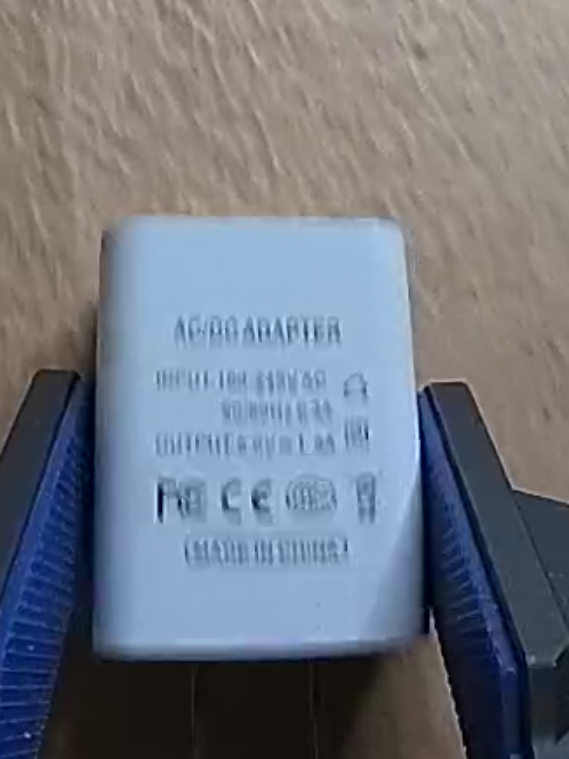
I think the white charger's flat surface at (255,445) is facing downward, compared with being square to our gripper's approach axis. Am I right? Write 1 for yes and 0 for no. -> 0
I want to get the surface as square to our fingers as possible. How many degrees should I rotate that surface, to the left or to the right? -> turn it left by 7 degrees
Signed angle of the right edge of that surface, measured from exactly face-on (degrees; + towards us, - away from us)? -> -6
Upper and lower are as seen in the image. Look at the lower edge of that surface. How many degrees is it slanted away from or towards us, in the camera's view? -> towards by 6 degrees
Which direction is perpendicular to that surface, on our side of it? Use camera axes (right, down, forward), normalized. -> (0.13, -0.17, -0.98)
